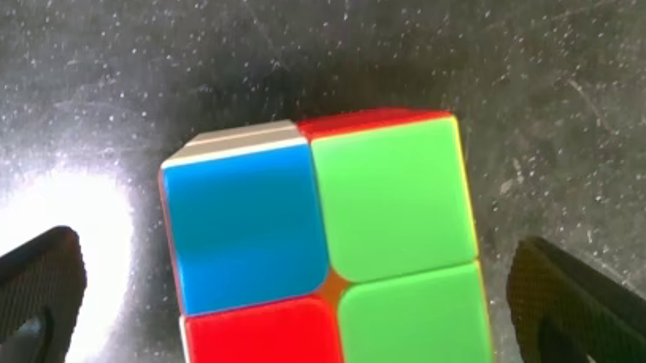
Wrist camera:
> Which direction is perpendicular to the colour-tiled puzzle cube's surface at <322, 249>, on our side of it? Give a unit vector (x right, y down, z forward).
[0.12, 0.14, -0.98]
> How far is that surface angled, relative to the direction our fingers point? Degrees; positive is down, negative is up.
-31
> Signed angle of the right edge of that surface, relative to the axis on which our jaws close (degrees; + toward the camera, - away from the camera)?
-4
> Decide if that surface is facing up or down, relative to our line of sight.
Down
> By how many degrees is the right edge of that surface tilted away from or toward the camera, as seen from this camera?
Away from the camera by 7 deg
